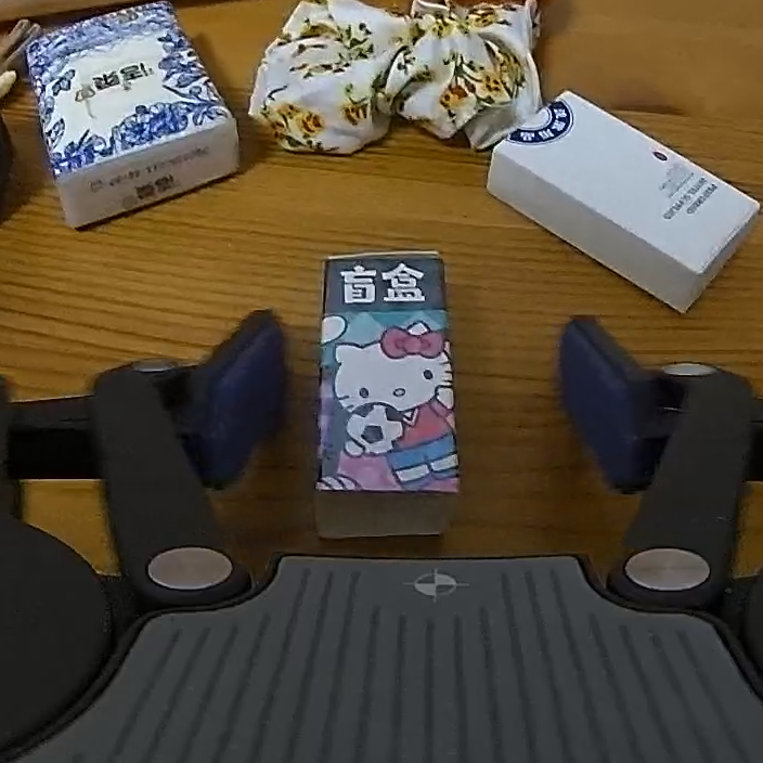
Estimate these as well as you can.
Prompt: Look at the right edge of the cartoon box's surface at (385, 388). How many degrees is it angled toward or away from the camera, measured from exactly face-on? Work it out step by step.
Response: Normal (right, down, forward): [-0.05, -0.49, -0.87]
Result: toward by 3 degrees

